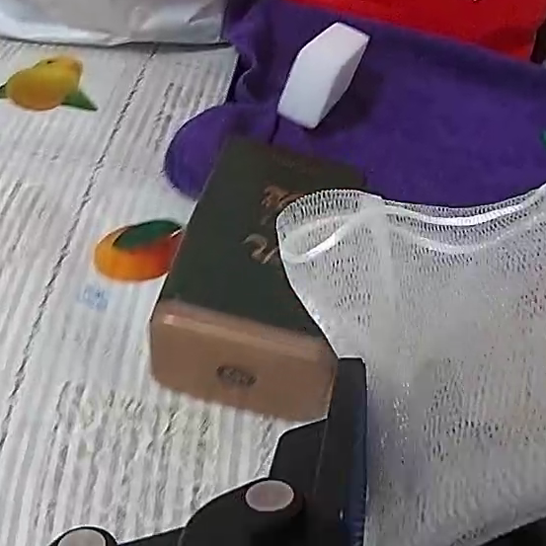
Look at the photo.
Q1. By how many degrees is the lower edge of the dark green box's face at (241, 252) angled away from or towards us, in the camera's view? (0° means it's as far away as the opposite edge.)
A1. 39 deg towards us

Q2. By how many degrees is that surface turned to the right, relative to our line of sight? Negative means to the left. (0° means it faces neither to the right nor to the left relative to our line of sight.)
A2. 5

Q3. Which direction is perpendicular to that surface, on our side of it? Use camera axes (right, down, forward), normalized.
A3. [0.11, -0.60, -0.80]

